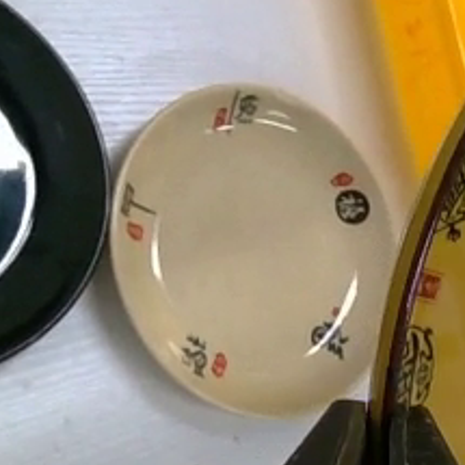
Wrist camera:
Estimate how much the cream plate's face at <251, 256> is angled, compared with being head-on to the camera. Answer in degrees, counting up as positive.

10

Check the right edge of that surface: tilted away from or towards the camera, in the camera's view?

away

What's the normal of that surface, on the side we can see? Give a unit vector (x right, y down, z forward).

(0.51, -0.17, -0.84)

